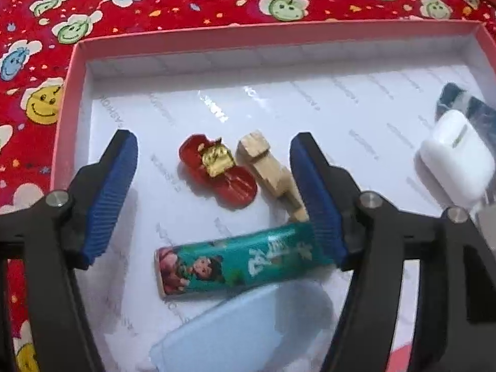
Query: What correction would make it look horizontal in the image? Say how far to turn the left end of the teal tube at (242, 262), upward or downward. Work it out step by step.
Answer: Ends: left (156, 274); right (326, 241)
Result: turn it up by 11 degrees
